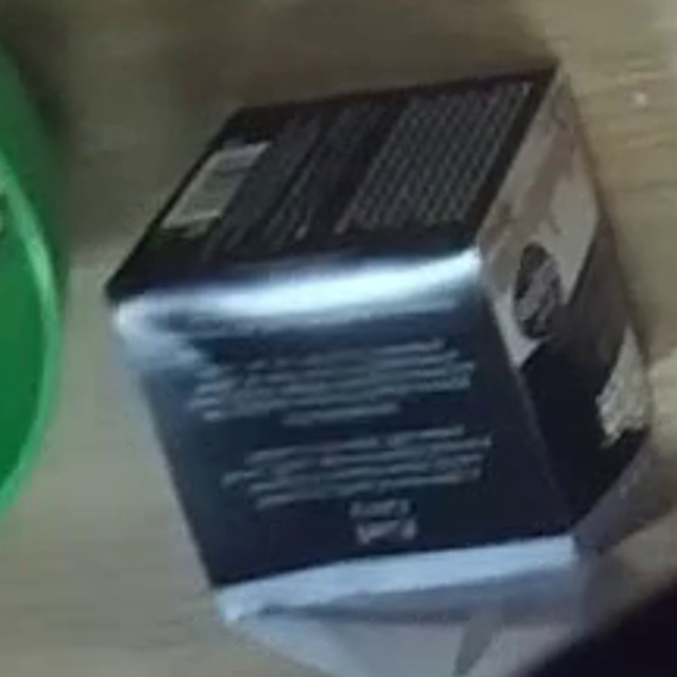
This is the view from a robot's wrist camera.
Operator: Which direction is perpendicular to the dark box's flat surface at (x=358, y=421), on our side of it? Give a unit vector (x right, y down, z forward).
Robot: [-0.28, 0.59, -0.76]
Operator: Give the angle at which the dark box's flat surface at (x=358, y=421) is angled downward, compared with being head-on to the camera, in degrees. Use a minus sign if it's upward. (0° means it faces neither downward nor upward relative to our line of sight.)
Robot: 40
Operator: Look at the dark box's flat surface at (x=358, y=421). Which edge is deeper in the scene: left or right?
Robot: left
